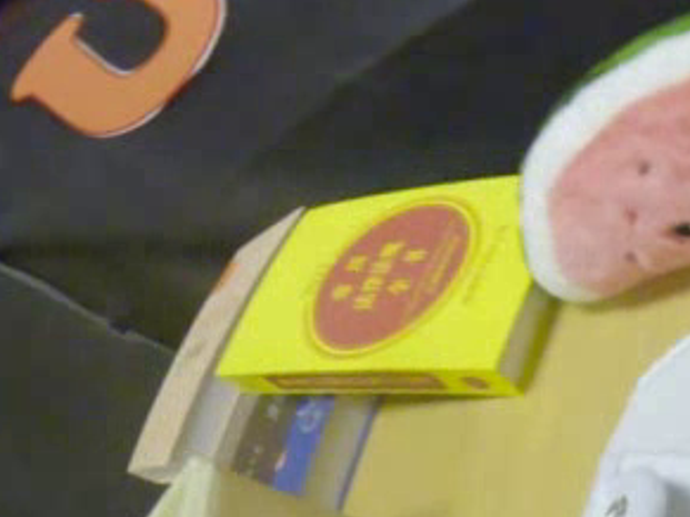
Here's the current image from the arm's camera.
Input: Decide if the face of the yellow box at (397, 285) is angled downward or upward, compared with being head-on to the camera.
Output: upward
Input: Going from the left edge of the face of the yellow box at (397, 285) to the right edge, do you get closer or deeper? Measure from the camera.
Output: closer
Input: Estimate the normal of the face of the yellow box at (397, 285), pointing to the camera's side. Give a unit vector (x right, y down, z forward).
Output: (-0.59, -0.59, -0.55)
